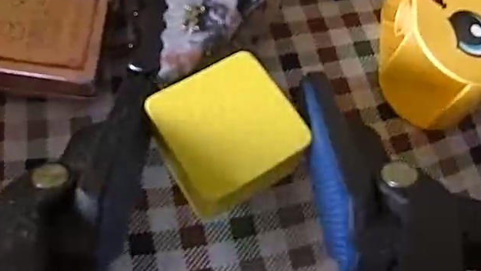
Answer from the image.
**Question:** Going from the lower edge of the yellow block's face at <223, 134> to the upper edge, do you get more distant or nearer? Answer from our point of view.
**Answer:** More distant.

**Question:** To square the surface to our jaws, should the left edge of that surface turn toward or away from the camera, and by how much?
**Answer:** Turn it 1 degree toward the camera.

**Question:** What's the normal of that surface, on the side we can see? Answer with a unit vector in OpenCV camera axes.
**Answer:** [0.02, -0.35, -0.94]

